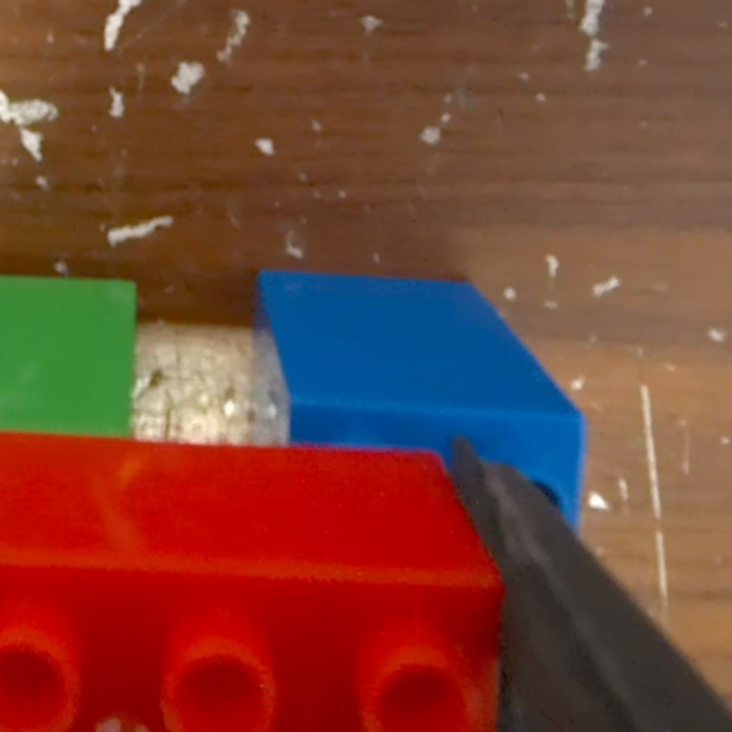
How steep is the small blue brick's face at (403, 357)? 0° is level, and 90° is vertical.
87 degrees
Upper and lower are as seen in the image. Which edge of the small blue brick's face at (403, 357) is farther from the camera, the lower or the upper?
upper
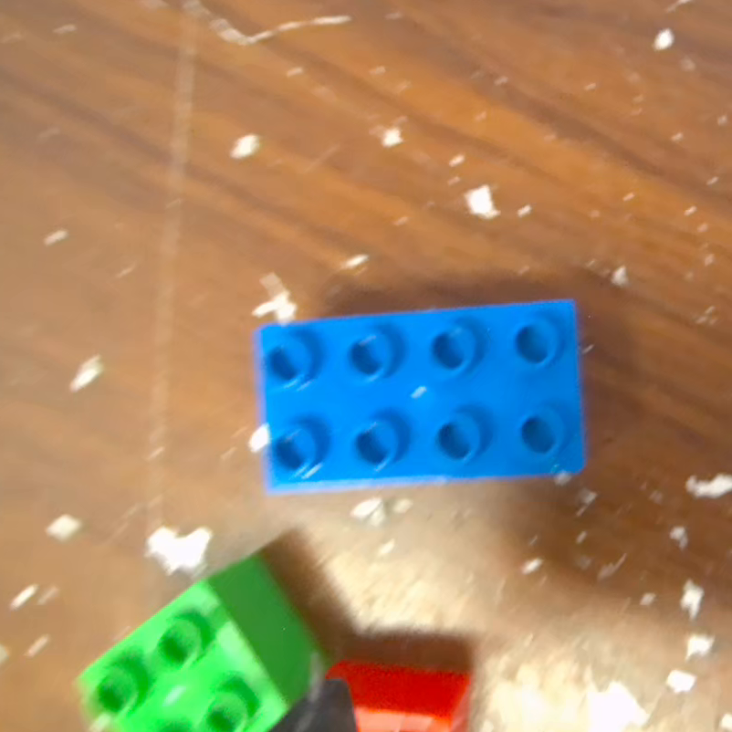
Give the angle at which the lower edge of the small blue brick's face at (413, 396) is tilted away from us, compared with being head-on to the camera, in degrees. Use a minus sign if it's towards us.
3
